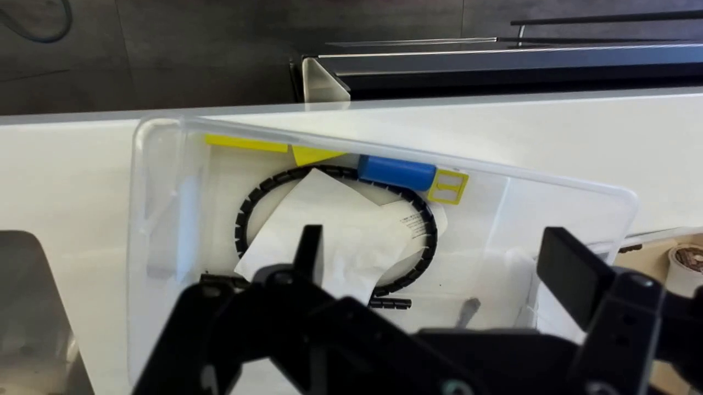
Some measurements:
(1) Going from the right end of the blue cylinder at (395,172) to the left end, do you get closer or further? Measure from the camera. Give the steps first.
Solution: Ends: left (358,165); right (433,180)
Axis, right to left (right, down, forward): [-0.96, -0.18, -0.22]
Result: Closer.
